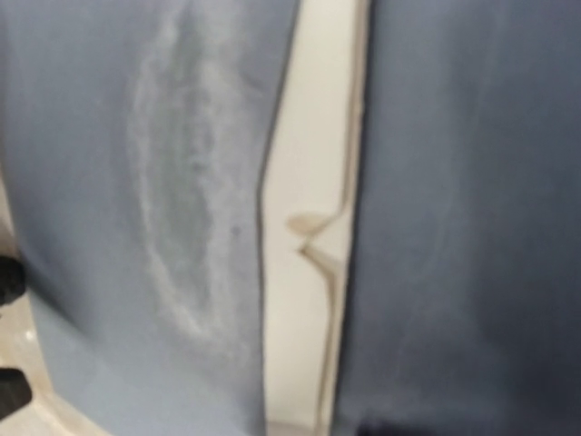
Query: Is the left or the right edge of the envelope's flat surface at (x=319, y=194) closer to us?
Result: the right edge
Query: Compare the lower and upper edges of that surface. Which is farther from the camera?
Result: the lower edge
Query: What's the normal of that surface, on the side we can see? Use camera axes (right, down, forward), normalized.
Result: [-0.42, 0.38, -0.82]
